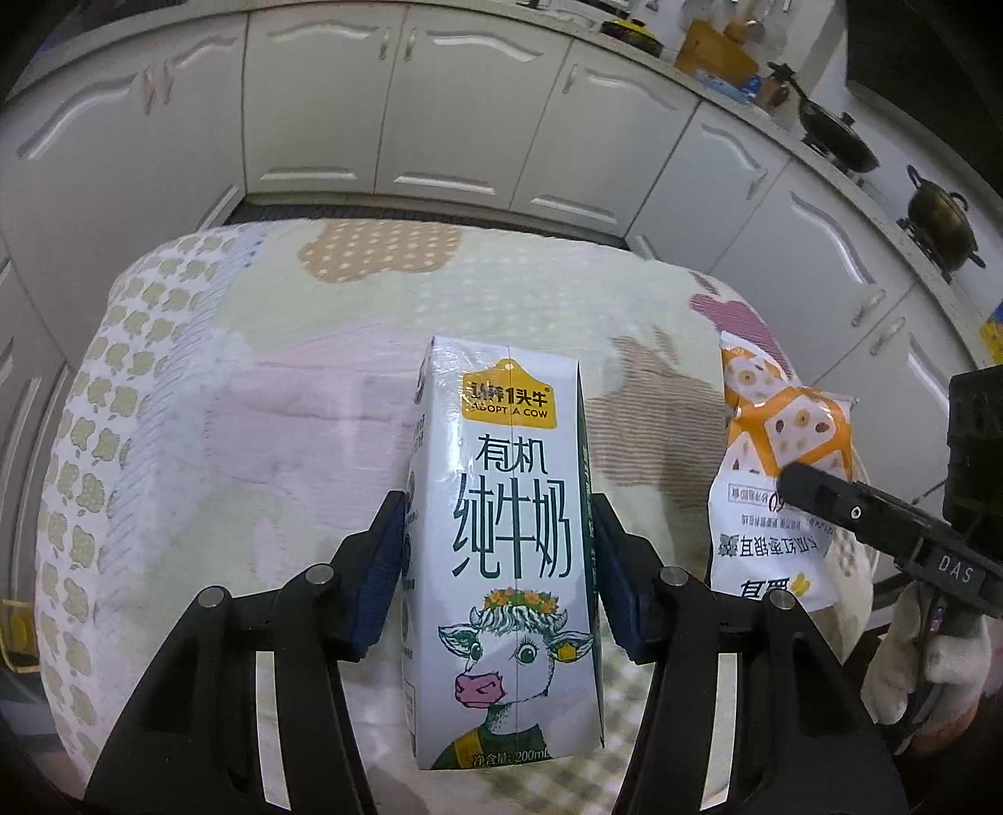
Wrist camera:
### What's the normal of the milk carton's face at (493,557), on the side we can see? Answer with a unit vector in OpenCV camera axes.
(0.21, -0.46, -0.86)

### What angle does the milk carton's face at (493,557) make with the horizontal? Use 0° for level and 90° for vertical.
6°

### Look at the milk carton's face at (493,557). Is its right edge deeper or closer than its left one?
deeper

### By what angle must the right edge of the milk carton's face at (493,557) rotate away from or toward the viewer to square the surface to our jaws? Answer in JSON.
{"turn": "toward", "degrees": 11}

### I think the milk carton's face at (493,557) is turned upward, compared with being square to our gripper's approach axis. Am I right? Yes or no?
yes

